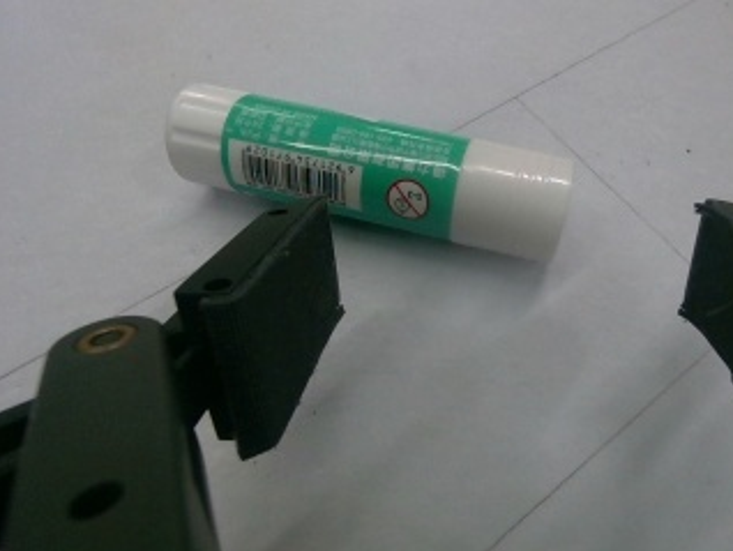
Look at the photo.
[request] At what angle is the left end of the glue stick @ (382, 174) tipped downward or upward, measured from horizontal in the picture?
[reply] up by 13 degrees
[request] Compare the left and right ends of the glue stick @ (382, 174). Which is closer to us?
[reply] right
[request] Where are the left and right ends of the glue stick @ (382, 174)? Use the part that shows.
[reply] (167, 124) and (564, 217)
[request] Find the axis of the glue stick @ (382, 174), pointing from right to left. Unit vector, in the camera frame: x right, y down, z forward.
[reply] [-0.95, -0.23, 0.23]
